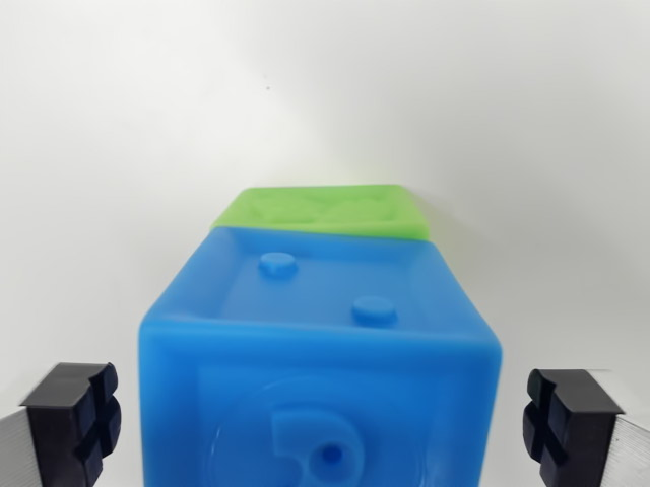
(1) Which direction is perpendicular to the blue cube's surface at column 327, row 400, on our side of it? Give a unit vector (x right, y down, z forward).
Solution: x=0.02, y=0.26, z=-0.96
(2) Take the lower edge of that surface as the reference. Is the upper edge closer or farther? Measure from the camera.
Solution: closer
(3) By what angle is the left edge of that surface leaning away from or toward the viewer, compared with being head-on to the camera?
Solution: 2° toward the viewer
